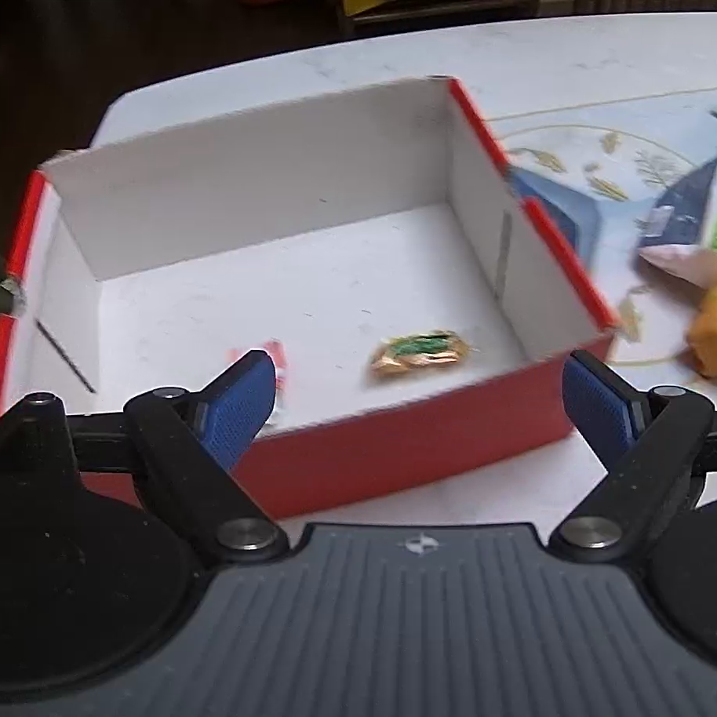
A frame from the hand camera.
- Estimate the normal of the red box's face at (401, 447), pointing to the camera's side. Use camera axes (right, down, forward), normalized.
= [0.24, 0.83, -0.50]
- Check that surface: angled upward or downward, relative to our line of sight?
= Downward
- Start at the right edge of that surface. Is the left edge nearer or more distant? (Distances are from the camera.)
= Nearer
